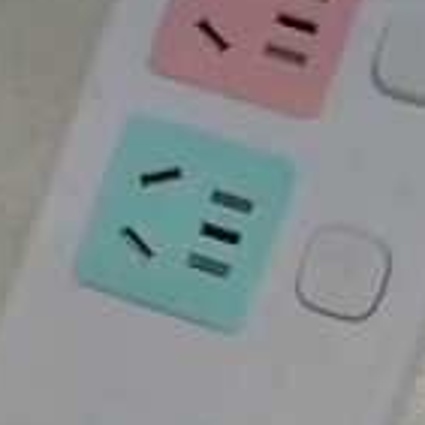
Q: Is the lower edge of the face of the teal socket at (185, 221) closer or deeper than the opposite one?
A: Closer
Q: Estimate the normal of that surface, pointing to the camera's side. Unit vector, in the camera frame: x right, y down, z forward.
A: [-0.08, -0.25, -0.96]
